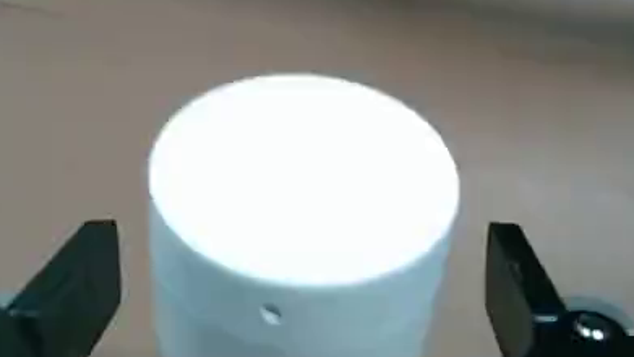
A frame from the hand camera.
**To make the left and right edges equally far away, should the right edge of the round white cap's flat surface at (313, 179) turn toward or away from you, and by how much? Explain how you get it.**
Normal (right, down, forward): (0.07, -0.74, -0.67)
Result: Turn it 6 degrees toward me.

